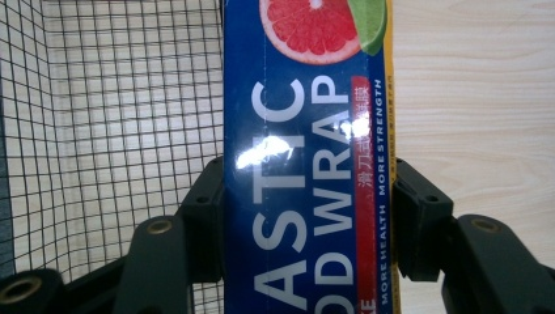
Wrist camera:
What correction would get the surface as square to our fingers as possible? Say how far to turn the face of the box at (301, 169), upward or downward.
Turn it down by 22 degrees
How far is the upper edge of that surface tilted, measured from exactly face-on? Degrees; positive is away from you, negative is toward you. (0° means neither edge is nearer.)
1
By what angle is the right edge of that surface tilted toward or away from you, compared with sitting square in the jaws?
Toward by 2 degrees
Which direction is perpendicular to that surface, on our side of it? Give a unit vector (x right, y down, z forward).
x=-0.03, y=-0.06, z=-1.00
